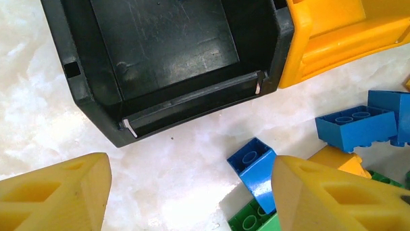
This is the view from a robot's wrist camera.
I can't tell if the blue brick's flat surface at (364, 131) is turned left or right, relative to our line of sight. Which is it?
Right.
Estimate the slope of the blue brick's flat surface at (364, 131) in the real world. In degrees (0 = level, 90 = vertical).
0 degrees.
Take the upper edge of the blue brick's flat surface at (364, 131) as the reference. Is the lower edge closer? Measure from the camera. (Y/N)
N
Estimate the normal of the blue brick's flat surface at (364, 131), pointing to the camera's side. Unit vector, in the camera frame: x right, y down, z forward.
[0.19, 0.19, -0.96]
